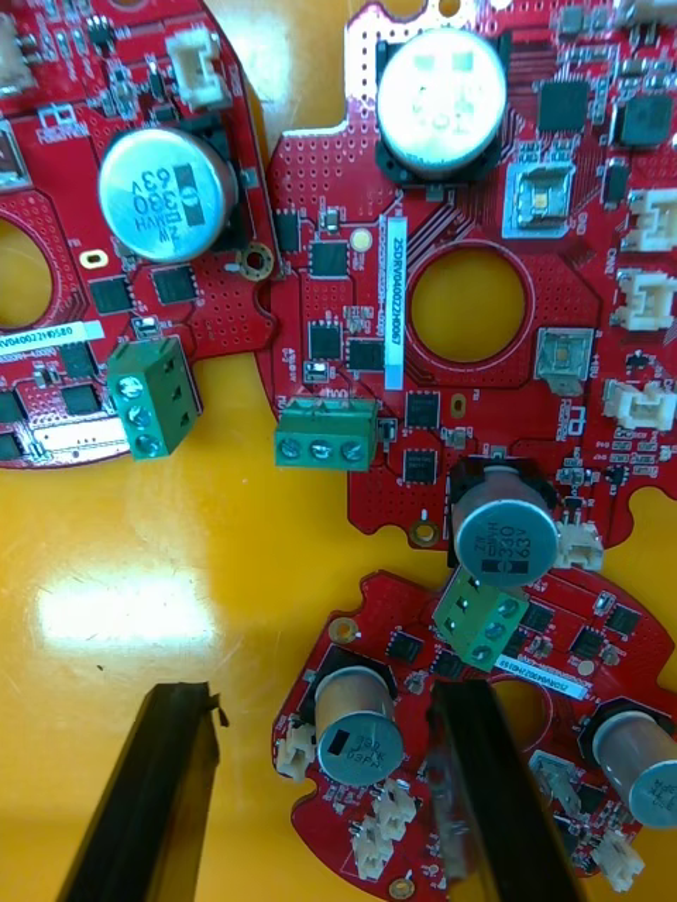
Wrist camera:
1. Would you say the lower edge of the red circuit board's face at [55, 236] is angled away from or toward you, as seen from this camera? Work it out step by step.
Normal (right, down, forward): (0.05, 0.51, -0.86)
Result: Away from me.
